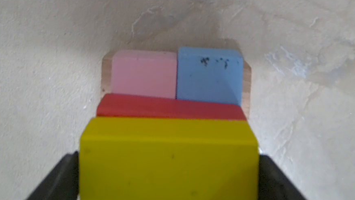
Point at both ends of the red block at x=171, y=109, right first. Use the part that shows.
x=245, y=114 and x=97, y=104
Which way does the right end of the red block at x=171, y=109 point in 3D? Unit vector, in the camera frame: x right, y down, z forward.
(1.00, 0.06, 0.07)
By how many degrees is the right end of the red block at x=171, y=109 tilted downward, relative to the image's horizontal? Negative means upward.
4
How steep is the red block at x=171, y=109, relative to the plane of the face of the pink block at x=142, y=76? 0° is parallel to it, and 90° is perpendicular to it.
2 deg
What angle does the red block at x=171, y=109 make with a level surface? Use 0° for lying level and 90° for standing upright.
3 deg
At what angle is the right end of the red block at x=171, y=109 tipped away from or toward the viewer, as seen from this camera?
3 deg away from the viewer
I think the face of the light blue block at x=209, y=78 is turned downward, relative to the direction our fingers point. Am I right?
No
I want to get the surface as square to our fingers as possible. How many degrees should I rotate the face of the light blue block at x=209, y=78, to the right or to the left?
Turn it 4 deg to the right
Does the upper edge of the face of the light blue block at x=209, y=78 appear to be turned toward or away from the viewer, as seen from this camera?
Toward the viewer
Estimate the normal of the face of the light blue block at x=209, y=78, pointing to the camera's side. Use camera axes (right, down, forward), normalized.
(-0.02, 0.33, -0.94)
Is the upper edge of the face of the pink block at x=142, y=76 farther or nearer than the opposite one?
Nearer
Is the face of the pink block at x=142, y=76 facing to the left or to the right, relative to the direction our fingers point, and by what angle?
2 deg to the left
